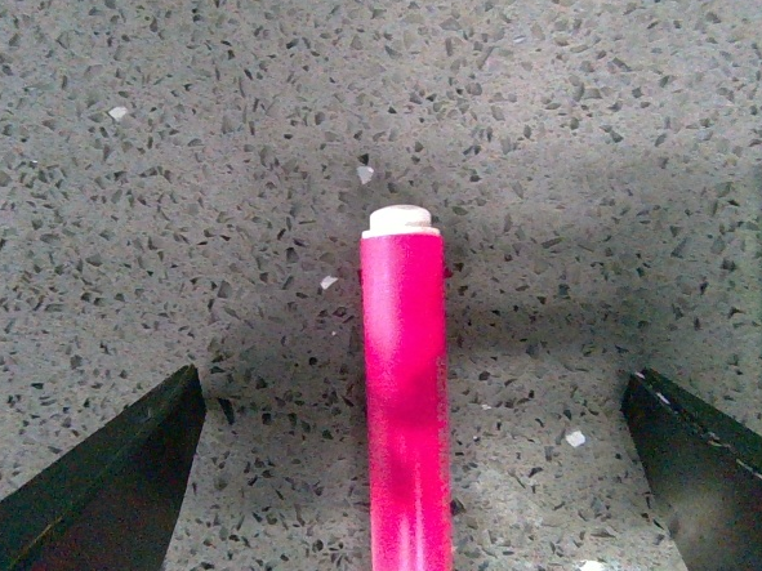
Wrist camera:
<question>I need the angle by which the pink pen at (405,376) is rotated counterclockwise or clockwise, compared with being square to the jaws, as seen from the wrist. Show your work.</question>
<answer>Ends: upper (401,205); lower (409,570)
Axis, lower to upper (right, down, forward): [-0.02, -1.00, -0.03]
Fingers: [-0.02, -0.53, 0.85]
Result: 3° counterclockwise</answer>
